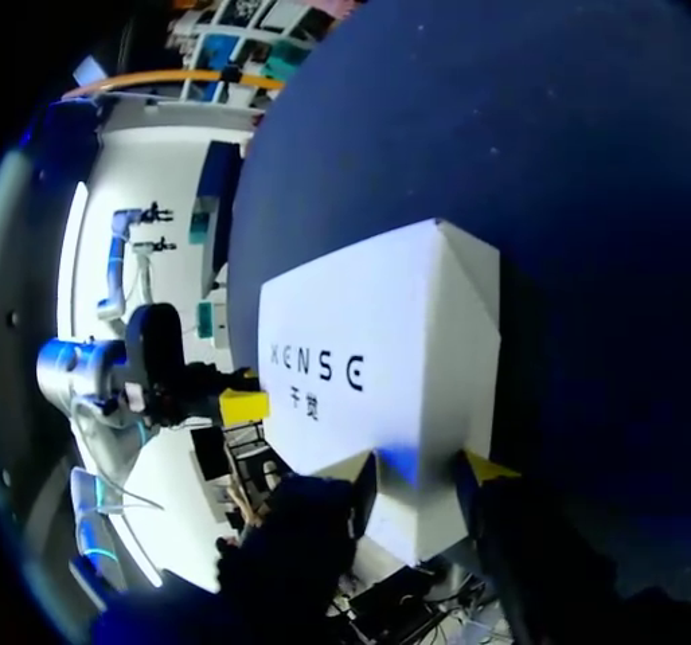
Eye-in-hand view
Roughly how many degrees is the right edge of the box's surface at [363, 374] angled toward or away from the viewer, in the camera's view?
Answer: 53° toward
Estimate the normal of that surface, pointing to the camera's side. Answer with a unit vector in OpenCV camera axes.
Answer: x=-0.83, y=-0.02, z=-0.56
